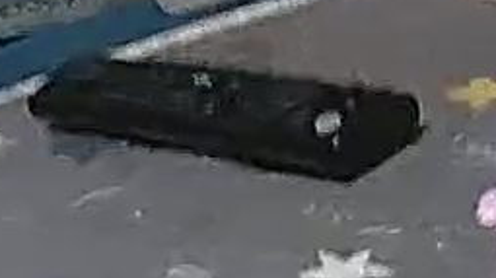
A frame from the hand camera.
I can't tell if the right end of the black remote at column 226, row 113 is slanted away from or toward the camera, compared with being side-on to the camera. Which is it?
Toward the camera.
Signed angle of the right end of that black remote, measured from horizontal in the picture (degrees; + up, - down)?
-9
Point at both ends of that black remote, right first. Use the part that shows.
column 419, row 147 and column 31, row 87
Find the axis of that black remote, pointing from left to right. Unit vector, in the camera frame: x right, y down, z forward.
[0.69, 0.11, -0.71]
